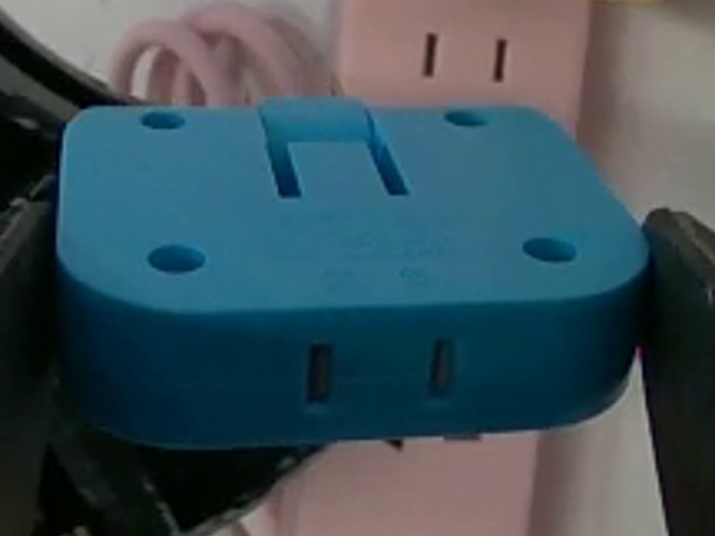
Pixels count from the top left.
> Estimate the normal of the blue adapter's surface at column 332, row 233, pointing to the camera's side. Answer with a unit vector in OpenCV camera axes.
(0.06, -0.86, -0.51)
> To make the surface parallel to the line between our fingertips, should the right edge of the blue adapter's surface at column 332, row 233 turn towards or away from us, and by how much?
Turn it towards us by 4°
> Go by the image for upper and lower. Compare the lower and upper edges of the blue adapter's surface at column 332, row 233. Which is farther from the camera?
The upper edge
